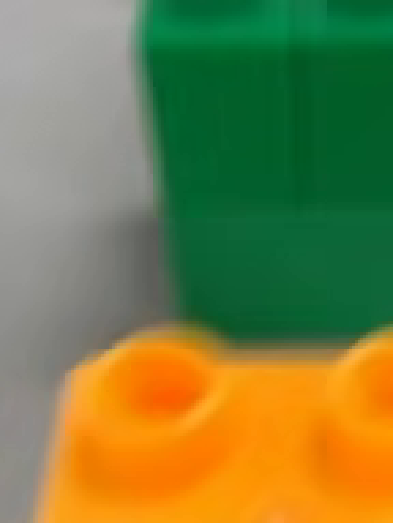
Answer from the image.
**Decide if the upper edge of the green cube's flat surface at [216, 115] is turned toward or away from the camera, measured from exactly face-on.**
Toward.

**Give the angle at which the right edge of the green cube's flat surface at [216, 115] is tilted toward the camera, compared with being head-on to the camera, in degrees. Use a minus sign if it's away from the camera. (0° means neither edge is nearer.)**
5

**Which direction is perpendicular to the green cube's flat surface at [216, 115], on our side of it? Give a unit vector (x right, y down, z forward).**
[-0.10, 0.54, -0.84]

